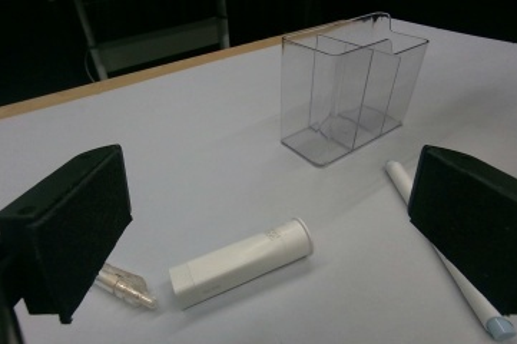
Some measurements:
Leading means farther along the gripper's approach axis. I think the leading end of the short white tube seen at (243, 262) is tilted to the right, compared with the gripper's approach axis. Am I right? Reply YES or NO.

YES

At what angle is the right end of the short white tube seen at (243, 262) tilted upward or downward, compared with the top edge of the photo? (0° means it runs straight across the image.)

upward by 22°

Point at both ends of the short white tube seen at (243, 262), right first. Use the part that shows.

(309, 235) and (173, 290)

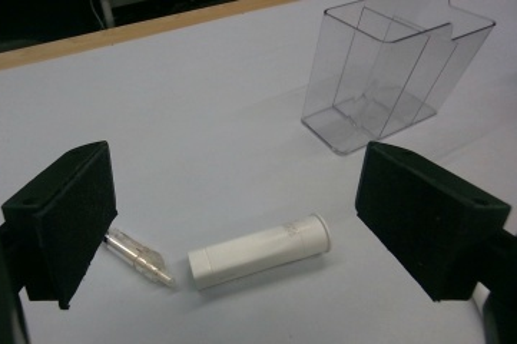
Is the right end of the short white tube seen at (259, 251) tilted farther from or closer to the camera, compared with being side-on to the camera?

farther from the camera

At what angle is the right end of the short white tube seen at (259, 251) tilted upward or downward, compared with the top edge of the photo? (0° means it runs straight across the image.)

upward by 17°

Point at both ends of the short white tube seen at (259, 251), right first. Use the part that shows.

(327, 230) and (191, 271)

